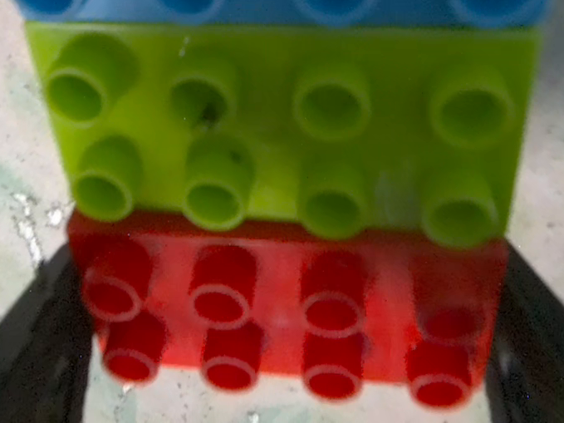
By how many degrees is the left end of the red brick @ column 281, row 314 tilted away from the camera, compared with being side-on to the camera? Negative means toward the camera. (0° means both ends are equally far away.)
1
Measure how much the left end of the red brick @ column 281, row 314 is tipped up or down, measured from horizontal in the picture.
Up by 6 deg
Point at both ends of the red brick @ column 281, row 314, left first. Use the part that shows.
column 55, row 291 and column 519, row 337
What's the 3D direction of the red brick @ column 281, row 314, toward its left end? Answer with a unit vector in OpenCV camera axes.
[-1.00, -0.07, 0.02]
